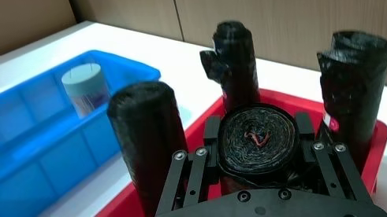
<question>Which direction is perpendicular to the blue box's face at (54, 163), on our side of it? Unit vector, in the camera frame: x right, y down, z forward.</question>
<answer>[0.74, 0.32, -0.60]</answer>
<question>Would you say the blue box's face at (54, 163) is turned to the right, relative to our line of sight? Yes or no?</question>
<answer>Yes.</answer>
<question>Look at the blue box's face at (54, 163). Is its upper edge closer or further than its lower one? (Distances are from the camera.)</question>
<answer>Closer.</answer>
